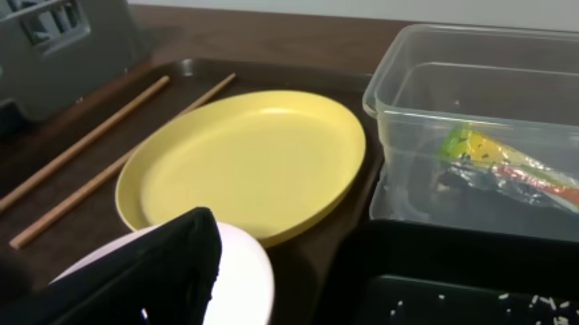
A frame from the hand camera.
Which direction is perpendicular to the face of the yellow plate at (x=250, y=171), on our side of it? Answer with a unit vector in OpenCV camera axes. x=-0.20, y=-0.75, z=-0.63
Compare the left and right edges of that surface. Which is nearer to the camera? the right edge
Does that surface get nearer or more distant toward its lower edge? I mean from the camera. nearer
